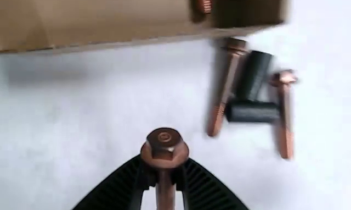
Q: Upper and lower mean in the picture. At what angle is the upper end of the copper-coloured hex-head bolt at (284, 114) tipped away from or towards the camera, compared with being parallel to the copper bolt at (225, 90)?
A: 11° towards
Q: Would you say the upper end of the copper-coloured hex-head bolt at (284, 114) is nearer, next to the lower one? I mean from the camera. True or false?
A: True
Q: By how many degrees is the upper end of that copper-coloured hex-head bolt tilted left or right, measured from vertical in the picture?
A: 3° left
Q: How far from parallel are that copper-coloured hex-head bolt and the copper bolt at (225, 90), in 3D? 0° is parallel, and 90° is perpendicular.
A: 25°
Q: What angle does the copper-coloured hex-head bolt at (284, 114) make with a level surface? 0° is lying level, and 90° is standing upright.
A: 7°
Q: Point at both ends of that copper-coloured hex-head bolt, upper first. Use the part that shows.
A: (282, 70) and (287, 159)
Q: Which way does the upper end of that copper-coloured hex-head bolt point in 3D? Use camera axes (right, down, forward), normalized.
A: x=-0.21, y=-0.93, z=-0.30
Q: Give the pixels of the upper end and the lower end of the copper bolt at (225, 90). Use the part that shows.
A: (241, 39) and (210, 136)
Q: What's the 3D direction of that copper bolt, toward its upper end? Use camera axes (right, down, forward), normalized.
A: x=0.22, y=-0.93, z=-0.29
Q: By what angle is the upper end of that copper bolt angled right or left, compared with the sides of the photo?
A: 17° right
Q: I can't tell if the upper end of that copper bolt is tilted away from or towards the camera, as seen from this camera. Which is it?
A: Towards
